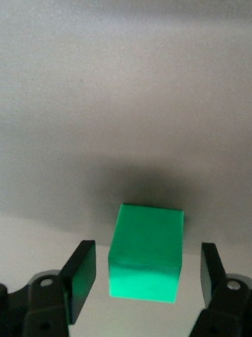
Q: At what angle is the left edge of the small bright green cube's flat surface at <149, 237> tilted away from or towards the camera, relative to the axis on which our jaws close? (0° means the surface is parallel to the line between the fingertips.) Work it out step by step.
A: Normal (right, down, forward): (-0.04, -0.76, -0.65)
Line between the fingertips: (0.99, -0.02, -0.14)
Result: 3 degrees towards the camera
